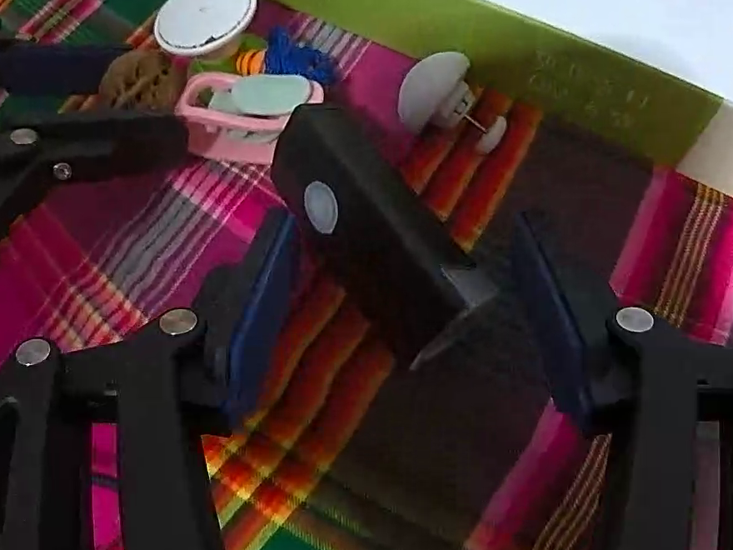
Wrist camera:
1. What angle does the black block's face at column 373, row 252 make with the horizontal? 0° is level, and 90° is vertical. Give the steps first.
Normal (right, down, forward): x=-0.74, y=0.35, z=-0.58
Up: x=-0.13, y=-0.30, z=-0.94
Result: 57°
